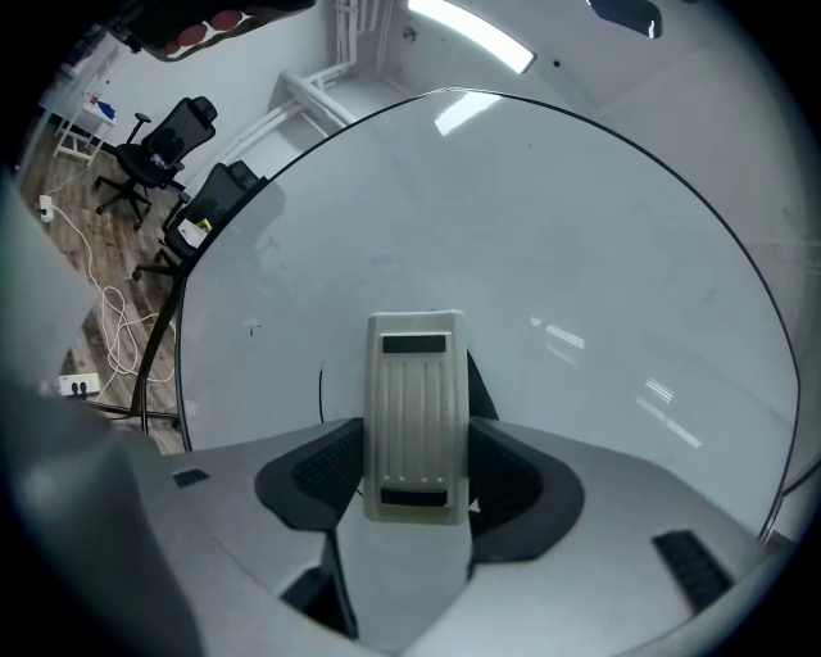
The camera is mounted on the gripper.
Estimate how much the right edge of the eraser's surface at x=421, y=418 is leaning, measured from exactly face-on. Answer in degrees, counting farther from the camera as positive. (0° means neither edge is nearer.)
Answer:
-6
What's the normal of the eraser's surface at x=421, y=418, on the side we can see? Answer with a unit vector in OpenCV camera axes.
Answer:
(-0.16, -0.26, -0.95)
